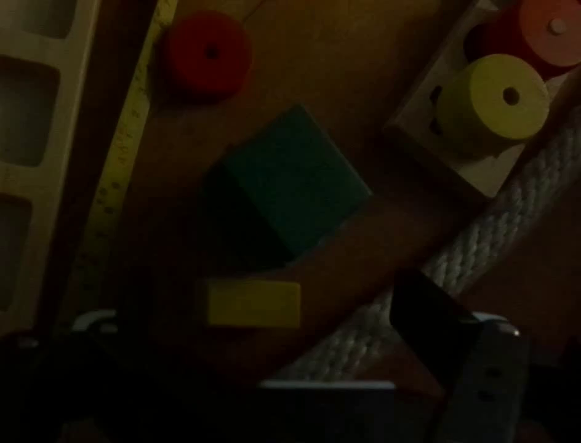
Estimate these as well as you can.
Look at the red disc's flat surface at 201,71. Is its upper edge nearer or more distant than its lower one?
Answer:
More distant.
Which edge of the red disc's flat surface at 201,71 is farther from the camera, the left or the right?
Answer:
Right.
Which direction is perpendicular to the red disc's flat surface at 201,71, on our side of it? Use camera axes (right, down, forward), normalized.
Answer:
(0.38, -0.18, -0.91)
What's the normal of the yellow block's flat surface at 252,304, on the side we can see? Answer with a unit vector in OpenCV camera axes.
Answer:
(0.35, -0.18, -0.92)
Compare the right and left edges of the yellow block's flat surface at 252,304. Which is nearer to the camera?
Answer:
Left.
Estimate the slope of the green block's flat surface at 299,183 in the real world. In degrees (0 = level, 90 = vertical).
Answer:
1°.
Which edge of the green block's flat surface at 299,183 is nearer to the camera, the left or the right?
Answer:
Left.
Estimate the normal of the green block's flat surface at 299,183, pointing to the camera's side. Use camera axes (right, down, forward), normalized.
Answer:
(0.36, -0.18, -0.92)
